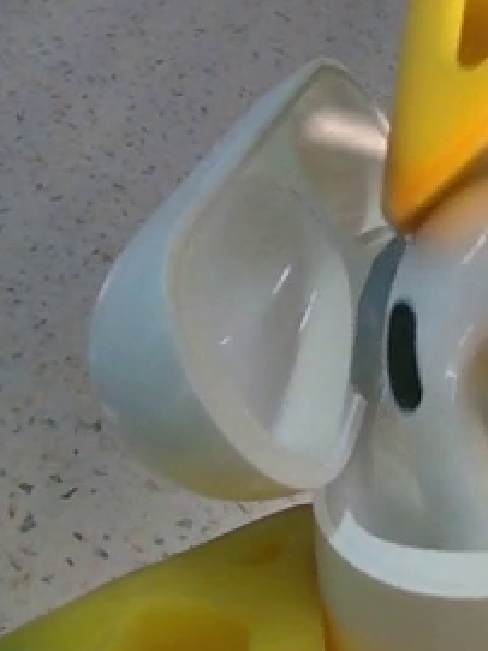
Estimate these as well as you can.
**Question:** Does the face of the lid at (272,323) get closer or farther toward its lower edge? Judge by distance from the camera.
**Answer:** Closer

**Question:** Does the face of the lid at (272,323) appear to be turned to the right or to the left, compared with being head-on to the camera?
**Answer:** To the right

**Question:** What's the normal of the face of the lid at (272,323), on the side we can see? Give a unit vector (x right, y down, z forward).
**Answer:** x=0.71, y=-0.45, z=-0.54

